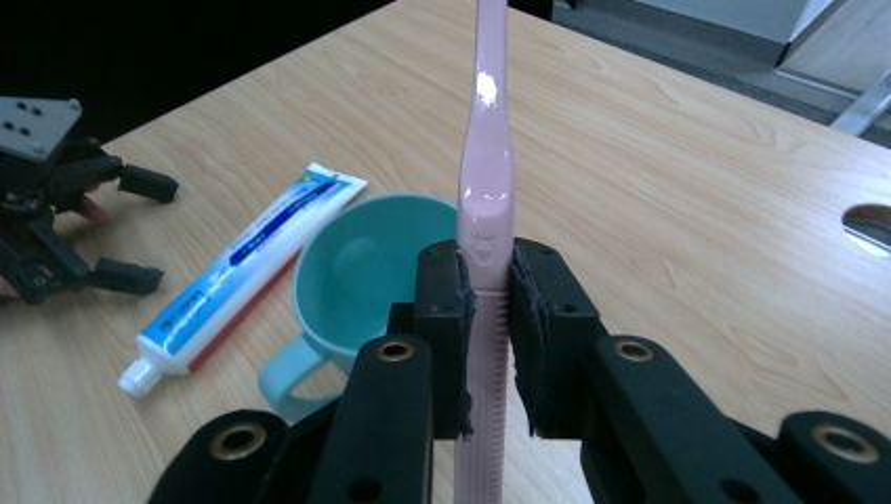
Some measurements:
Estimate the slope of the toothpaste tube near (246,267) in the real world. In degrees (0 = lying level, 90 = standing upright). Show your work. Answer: Ends: upper (347,164); lower (126,391)
Axis, lower to upper (right, down, forward): x=0.45, y=-0.69, z=0.56
Up: x=-0.10, y=-0.60, z=-0.79
Result: 4°
